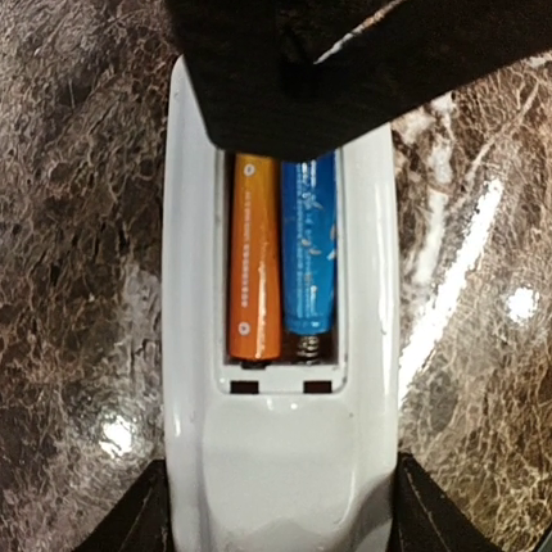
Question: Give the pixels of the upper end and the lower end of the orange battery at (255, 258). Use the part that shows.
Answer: (257, 154) and (253, 361)

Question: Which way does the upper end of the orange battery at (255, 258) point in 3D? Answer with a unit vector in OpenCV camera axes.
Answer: (0.01, -1.00, 0.07)

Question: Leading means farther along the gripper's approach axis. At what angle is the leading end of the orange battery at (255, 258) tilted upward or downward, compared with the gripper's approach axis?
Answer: 58 degrees upward

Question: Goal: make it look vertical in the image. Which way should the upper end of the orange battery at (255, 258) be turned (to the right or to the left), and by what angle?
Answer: turn it 1 degree to the left

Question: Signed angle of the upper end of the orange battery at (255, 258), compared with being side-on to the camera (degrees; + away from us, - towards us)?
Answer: 6

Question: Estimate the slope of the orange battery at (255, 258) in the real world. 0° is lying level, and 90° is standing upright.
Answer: 0 degrees

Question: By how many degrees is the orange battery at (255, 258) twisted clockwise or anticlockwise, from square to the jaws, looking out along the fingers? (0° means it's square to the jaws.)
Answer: 2 degrees clockwise

